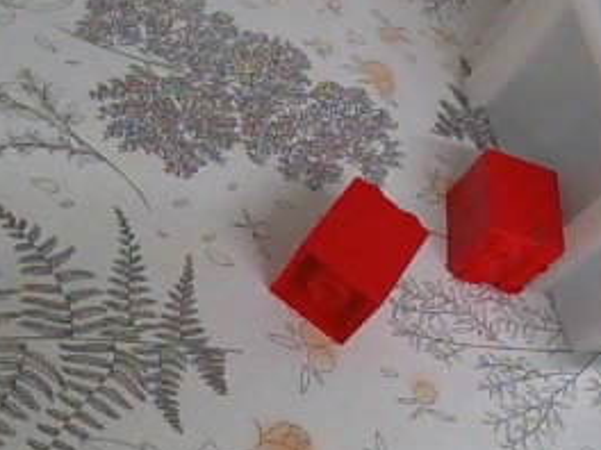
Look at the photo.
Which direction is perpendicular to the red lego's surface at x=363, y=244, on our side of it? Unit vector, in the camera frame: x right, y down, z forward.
[0.37, -0.52, -0.77]

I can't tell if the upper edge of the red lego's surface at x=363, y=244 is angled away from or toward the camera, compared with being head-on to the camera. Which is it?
away

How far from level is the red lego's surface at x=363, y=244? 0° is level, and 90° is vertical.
0 degrees

